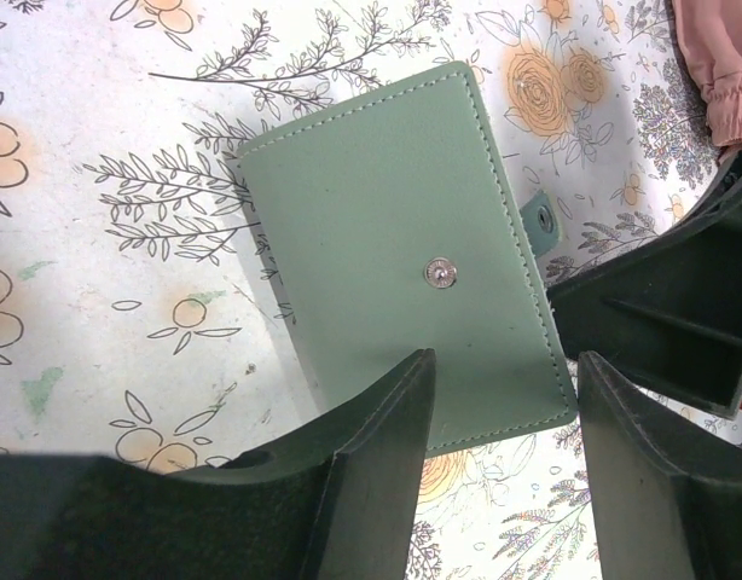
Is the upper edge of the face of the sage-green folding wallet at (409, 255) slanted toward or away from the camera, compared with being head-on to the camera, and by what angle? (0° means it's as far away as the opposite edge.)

toward by 6 deg

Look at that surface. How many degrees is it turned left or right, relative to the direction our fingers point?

left by 10 deg

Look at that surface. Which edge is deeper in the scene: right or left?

left

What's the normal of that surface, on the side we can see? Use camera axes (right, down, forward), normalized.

[-0.39, 0.16, -0.91]

